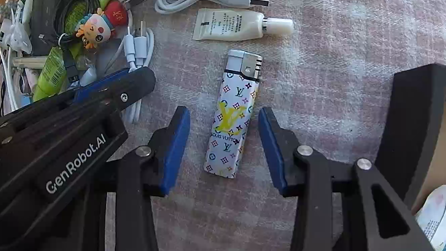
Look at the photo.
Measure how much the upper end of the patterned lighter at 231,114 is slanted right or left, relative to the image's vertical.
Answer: right by 13 deg
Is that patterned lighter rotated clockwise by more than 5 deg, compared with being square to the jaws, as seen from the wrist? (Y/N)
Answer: Y
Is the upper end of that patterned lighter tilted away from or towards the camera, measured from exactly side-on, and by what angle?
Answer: towards the camera by 8 deg
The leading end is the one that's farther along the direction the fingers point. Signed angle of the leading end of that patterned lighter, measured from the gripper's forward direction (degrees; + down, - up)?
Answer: -68
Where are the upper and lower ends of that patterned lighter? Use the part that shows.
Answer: 245,51 and 216,175
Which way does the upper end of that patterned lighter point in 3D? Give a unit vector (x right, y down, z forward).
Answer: (0.22, -0.96, -0.19)
